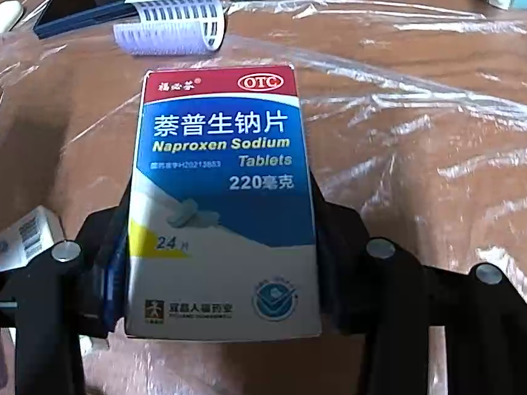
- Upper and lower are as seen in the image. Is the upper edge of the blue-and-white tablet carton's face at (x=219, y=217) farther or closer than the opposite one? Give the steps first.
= Normal (right, down, forward): (0.04, -0.31, -0.95)
Result: Farther.
